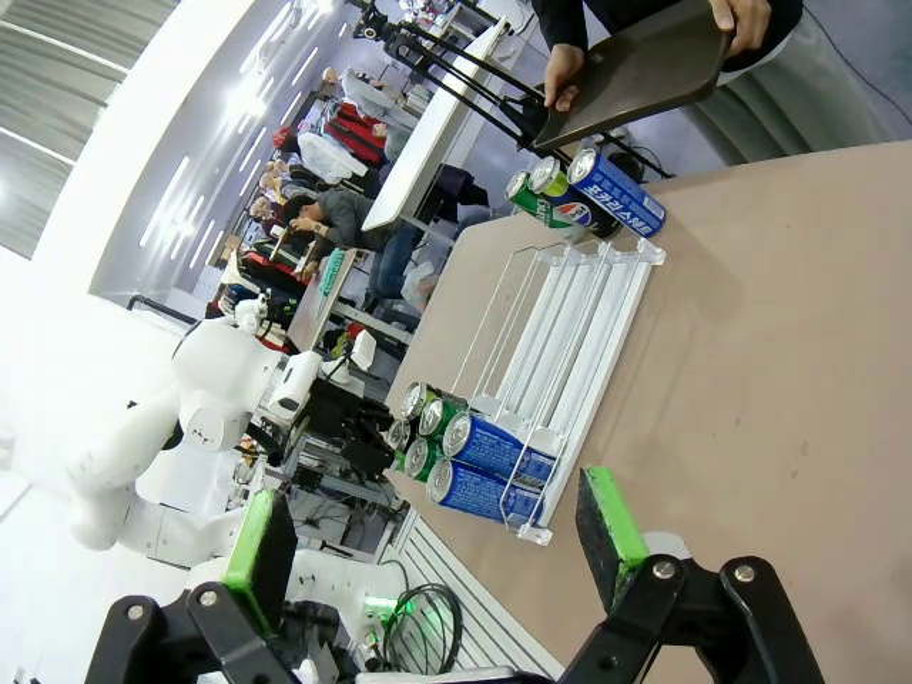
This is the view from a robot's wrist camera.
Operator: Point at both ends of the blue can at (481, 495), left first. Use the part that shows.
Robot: (428, 476) and (534, 512)
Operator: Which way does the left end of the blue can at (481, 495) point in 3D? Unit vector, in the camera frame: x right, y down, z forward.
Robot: x=-0.85, y=-0.41, z=-0.34
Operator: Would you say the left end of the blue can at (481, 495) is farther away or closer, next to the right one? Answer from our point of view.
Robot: Closer.
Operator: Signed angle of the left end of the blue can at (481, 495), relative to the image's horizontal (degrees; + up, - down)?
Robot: 19
